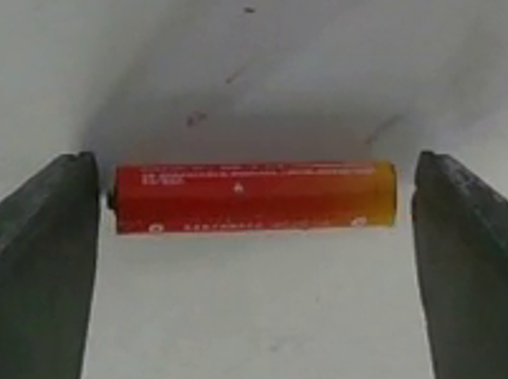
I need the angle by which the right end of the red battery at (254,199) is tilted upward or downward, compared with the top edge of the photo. Upward by 3°.
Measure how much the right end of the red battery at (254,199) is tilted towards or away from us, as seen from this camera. Away from us by 8°.
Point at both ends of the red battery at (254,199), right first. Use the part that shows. (396,193) and (112,205)
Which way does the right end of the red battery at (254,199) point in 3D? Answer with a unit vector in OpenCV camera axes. (0.99, -0.04, 0.13)
